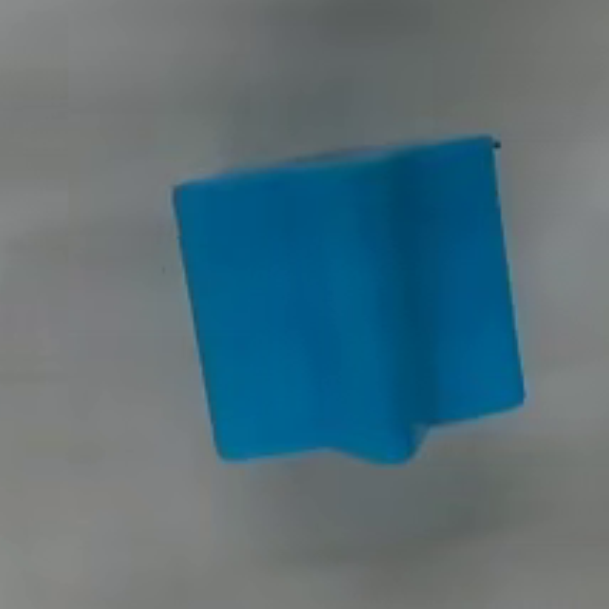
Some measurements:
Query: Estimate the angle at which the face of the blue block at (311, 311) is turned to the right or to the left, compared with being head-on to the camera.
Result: 2 deg right
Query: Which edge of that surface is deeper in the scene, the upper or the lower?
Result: lower
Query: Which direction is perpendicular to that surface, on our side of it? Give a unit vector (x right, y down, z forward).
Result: [0.03, 0.17, -0.98]
